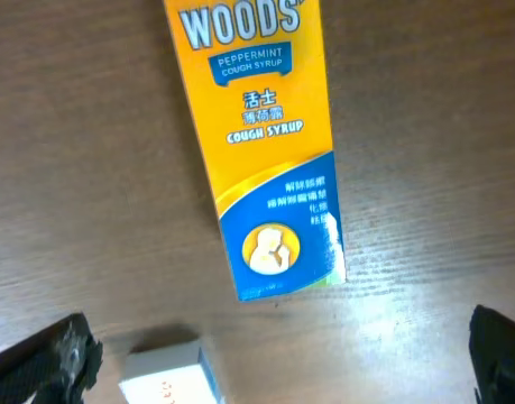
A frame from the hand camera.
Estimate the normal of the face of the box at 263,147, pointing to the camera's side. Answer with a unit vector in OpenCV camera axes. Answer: x=0.05, y=0.38, z=-0.92
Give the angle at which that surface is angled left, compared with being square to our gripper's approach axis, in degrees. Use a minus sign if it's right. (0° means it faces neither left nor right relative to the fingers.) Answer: -5
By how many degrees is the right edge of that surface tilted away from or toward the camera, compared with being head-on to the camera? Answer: 4° away.
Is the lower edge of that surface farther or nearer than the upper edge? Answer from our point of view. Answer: Farther.
